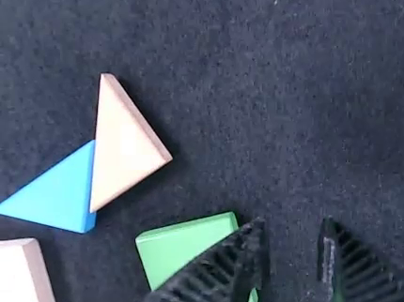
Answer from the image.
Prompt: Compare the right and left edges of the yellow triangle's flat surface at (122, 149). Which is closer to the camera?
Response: The right edge

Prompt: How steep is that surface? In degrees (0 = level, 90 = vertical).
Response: 1°

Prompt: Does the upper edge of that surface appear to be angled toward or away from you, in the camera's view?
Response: Toward me

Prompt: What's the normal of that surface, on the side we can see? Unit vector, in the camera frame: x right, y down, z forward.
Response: x=-0.25, y=0.17, z=-0.95

